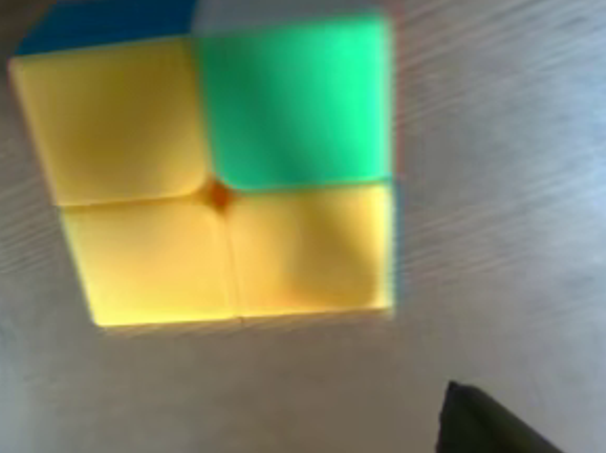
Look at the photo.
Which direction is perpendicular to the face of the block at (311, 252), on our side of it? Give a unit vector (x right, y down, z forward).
(0.04, 0.60, -0.80)
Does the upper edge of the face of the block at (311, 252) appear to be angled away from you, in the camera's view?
No
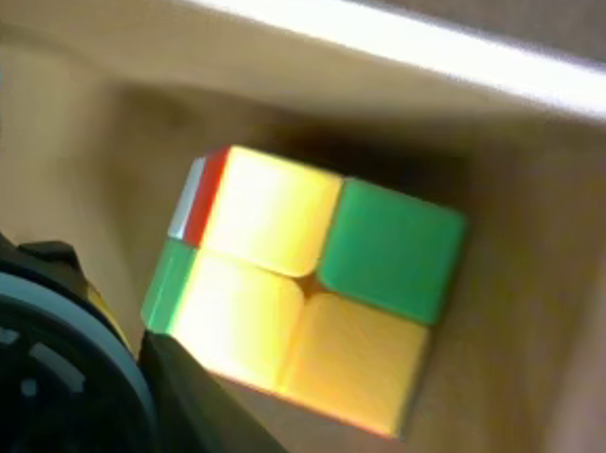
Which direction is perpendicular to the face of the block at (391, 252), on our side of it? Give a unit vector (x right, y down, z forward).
(0.20, -0.01, -0.98)
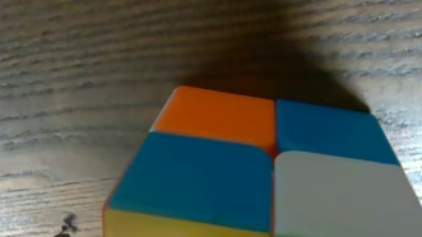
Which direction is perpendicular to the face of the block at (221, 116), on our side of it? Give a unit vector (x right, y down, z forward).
(0.10, -0.88, -0.47)
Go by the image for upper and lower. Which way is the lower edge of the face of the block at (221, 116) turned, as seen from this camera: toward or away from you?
Toward
